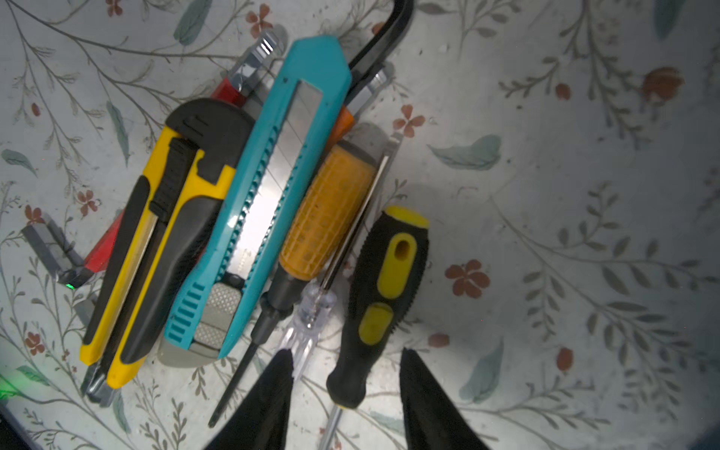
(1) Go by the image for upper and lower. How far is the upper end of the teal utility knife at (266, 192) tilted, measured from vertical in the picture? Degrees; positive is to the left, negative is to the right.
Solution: -23
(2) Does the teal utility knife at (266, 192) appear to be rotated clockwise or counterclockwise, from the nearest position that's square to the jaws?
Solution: CW
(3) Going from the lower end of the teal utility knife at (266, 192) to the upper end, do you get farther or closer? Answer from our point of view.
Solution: closer
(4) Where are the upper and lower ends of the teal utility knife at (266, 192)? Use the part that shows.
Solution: (333, 36) and (195, 356)
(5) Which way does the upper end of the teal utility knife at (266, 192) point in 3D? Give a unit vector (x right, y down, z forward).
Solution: (0.50, -0.83, -0.26)
